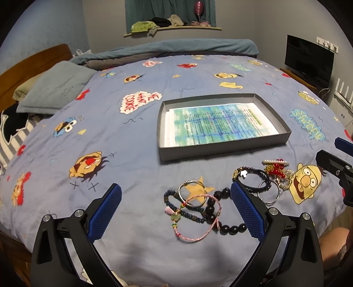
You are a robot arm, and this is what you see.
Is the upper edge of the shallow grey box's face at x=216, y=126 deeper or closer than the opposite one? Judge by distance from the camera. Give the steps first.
Normal (right, down, forward): x=-0.13, y=-0.69, z=-0.71
Result: deeper
